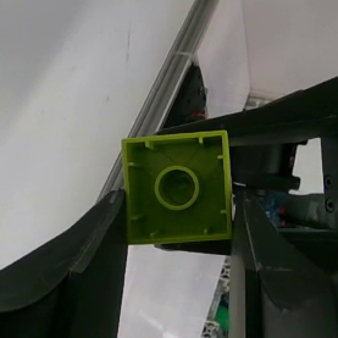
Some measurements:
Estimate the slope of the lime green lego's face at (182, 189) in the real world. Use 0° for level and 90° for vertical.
77°
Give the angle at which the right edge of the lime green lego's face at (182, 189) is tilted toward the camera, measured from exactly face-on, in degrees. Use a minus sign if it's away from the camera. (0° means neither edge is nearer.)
6
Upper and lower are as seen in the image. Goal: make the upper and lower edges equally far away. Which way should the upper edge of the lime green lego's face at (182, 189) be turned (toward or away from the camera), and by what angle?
Turn it 2° toward the camera
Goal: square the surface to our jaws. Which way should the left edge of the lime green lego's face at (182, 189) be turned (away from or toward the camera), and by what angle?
Turn it 5° toward the camera
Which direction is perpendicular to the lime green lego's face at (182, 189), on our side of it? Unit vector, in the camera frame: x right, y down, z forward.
[-0.12, -0.07, -0.99]
